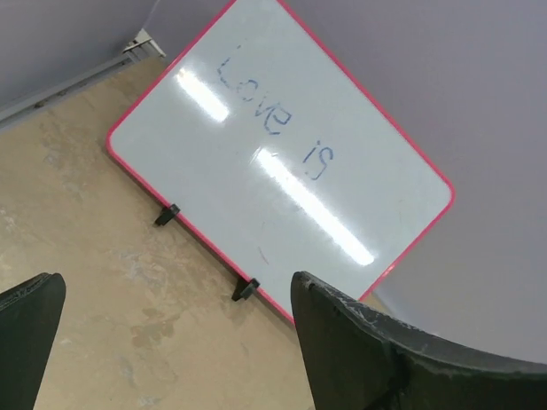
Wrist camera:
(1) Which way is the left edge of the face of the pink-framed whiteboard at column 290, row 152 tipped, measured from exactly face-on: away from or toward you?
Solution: Toward
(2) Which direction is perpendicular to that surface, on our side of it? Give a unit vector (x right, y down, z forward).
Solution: x=0.25, y=0.09, z=-0.96
